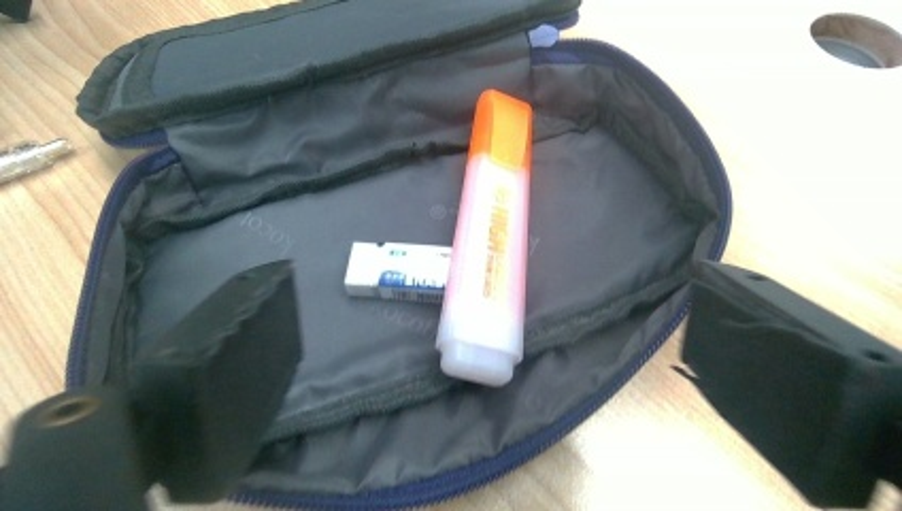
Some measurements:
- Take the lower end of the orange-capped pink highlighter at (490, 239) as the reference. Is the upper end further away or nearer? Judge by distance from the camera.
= Further away.
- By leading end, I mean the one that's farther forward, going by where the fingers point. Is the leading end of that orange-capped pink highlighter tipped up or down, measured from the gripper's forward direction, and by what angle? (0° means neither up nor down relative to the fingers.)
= Up by 38 deg.
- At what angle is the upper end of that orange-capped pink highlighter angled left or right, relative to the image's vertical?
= Right by 6 deg.
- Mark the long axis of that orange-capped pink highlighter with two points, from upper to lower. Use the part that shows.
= (506, 91) and (475, 383)
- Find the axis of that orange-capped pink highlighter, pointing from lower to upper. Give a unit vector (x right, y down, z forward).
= x=0.13, y=-0.82, z=0.56
